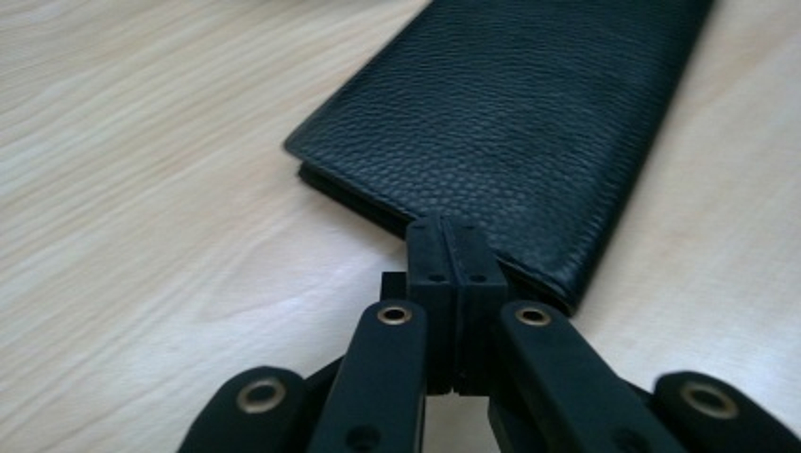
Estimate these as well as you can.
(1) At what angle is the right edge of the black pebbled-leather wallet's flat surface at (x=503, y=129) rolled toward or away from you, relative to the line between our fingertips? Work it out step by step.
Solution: Normal (right, down, forward): (-0.02, -0.50, -0.86)
Line between the fingertips: (1.00, 0.00, 0.00)
Result: Toward by 1 deg
